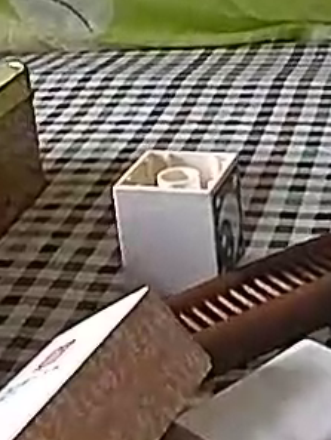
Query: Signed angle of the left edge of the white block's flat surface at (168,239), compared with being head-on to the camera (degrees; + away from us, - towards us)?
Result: 21
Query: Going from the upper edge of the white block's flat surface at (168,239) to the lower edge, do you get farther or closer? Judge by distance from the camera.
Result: Farther
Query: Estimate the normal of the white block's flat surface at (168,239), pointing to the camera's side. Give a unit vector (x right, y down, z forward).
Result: [-0.34, 0.39, -0.86]
